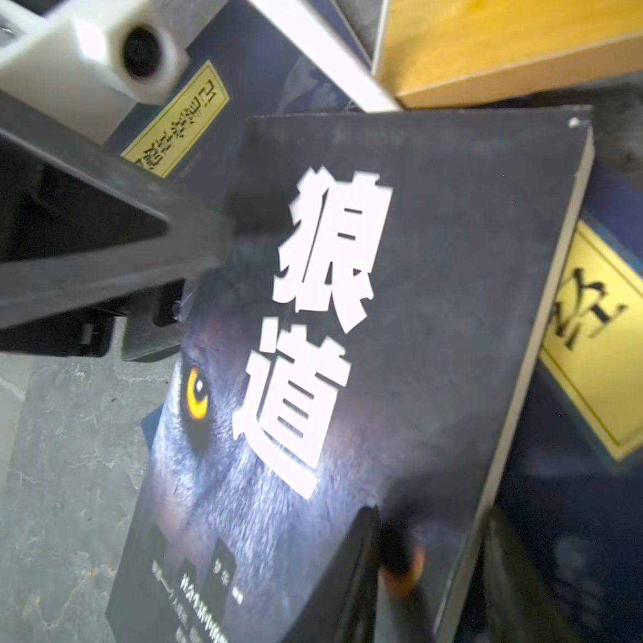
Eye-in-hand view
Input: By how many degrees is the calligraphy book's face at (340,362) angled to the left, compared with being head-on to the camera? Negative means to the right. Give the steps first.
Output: Normal (right, down, forward): [-0.73, -0.12, -0.67]
Result: 44
